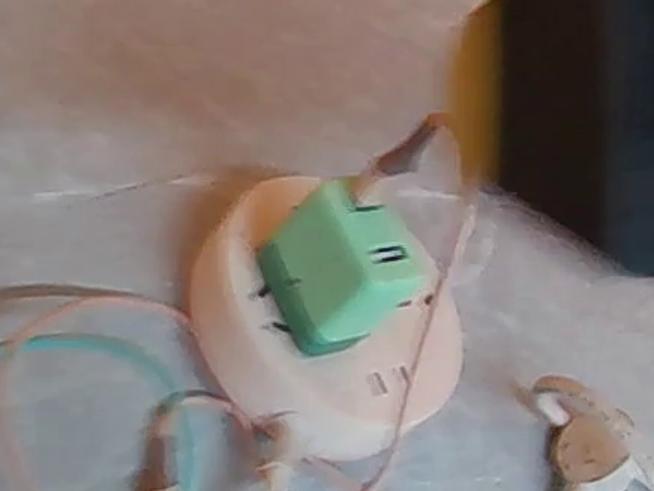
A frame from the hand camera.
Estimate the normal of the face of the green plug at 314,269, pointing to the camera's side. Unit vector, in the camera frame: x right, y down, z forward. [-0.72, 0.13, -0.68]
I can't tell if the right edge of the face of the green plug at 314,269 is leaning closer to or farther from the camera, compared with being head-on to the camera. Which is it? Closer
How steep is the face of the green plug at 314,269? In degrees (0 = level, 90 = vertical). 87°
